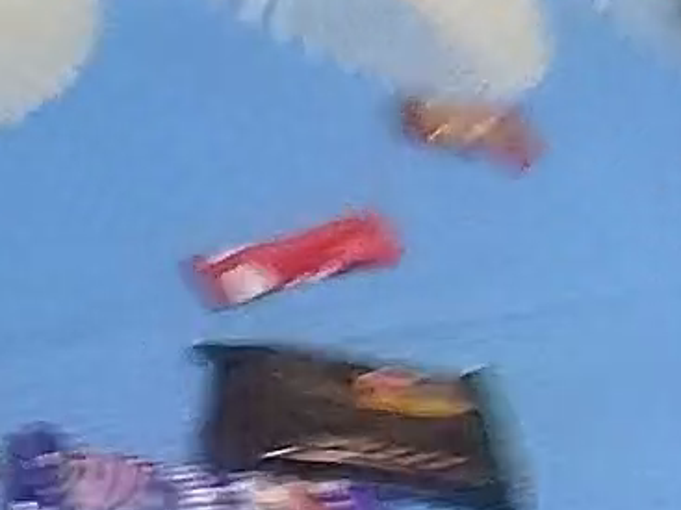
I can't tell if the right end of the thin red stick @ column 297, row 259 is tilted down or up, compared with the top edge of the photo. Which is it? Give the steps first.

Ends: right column 398, row 231; left column 196, row 289
Result: up

